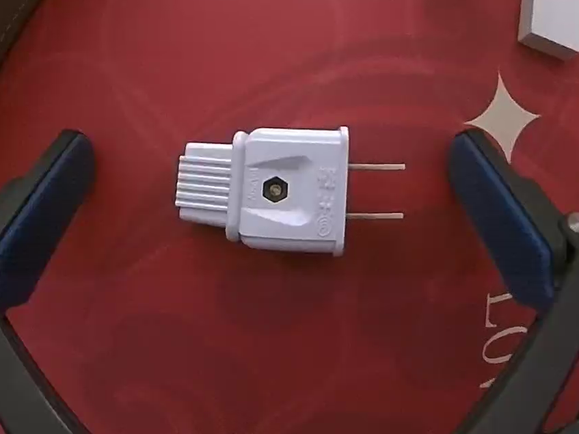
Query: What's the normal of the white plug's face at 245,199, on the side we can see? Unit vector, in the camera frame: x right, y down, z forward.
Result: (-0.08, 0.07, -0.99)
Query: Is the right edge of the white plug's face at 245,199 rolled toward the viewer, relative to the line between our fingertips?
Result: yes
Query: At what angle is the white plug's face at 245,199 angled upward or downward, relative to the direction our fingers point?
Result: 39 deg upward
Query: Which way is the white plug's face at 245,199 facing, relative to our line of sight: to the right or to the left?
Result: to the left
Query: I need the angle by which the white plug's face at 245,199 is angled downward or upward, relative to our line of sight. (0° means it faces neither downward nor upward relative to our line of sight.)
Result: 2 deg downward
